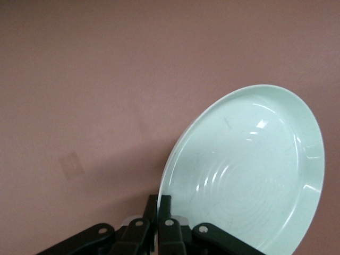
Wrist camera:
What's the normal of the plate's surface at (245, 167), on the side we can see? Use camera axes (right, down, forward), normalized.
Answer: [0.28, 0.17, -0.94]
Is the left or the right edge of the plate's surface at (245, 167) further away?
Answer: right
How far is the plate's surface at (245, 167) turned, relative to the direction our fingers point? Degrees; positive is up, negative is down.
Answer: -6
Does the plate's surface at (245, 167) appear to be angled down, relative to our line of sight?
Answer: yes
